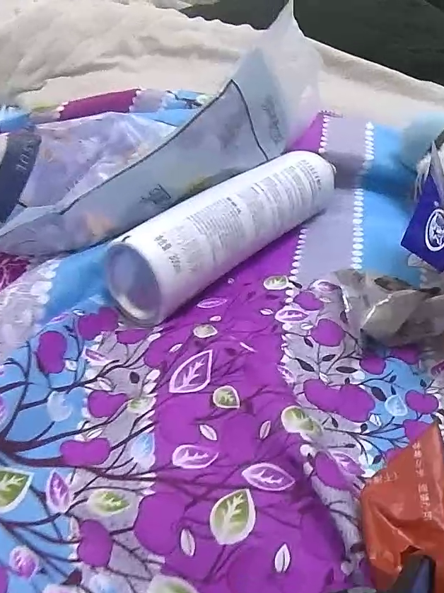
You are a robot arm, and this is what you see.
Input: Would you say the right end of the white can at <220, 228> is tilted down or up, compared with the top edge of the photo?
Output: Up.
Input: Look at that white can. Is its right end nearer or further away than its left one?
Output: Further away.
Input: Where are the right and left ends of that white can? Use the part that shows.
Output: <332, 168> and <114, 300>
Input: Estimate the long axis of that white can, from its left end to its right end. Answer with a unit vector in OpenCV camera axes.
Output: [0.63, -0.47, 0.62]
